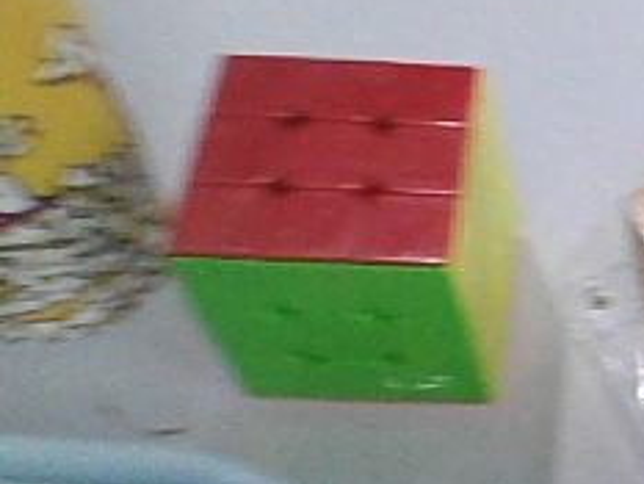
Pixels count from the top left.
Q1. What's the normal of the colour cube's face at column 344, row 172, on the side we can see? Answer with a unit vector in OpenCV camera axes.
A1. [-0.20, -0.59, -0.78]

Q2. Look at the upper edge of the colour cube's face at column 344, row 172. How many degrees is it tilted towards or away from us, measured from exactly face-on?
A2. 40 degrees away from us

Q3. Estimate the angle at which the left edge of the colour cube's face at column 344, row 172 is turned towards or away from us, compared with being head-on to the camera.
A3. 13 degrees away from us

